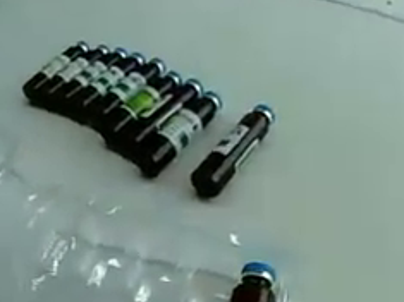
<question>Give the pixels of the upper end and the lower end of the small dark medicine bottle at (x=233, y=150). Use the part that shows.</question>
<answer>(x=270, y=108) and (x=196, y=193)</answer>
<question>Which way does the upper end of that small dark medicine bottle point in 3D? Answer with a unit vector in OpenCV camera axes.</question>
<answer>[0.59, -0.63, 0.50]</answer>
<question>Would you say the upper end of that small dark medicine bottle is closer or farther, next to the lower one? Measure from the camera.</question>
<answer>Farther.</answer>
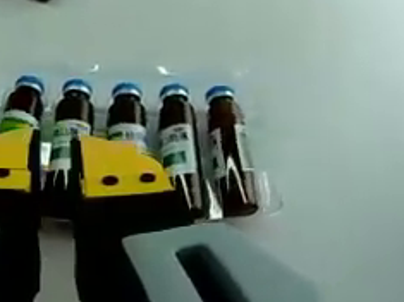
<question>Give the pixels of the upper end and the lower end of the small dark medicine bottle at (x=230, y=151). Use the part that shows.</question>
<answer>(x=217, y=85) and (x=239, y=217)</answer>
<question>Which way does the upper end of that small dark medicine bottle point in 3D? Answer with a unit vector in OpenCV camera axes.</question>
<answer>[-0.14, -0.91, 0.40]</answer>
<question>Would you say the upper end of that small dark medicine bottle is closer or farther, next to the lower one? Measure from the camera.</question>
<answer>Farther.</answer>
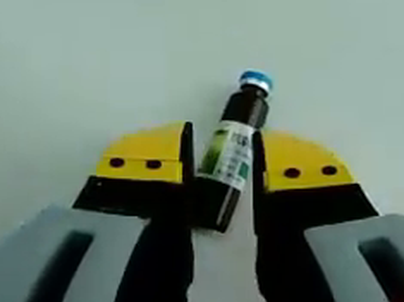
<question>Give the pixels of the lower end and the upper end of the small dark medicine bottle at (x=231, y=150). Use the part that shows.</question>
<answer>(x=204, y=227) and (x=257, y=71)</answer>
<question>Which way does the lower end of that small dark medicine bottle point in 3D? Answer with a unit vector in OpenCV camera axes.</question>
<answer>[-0.34, 0.91, -0.25]</answer>
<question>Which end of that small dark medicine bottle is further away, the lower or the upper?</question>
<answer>The upper end.</answer>
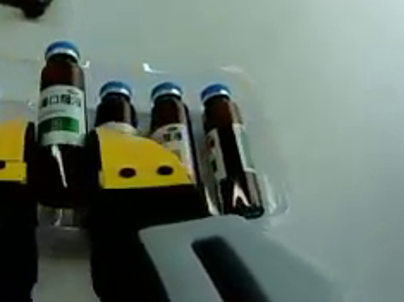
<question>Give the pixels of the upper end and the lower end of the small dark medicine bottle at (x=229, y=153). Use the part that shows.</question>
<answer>(x=211, y=85) and (x=243, y=221)</answer>
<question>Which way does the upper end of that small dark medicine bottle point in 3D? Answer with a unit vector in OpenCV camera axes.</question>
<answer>[-0.19, -0.87, 0.46]</answer>
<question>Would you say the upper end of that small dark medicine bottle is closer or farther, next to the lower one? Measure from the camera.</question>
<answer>Farther.</answer>
